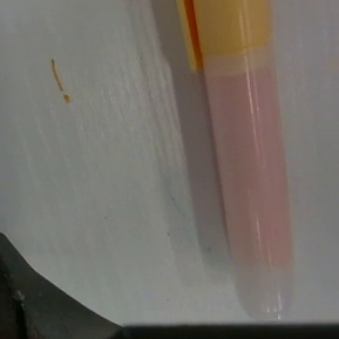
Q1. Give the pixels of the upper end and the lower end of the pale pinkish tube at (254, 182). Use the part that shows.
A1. (239, 51) and (270, 316)

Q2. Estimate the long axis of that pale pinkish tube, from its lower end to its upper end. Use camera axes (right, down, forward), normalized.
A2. [-0.16, -0.85, -0.50]

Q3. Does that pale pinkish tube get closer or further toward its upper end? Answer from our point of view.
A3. Closer.

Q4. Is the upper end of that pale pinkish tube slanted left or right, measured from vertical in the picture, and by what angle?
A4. Left by 7 degrees.

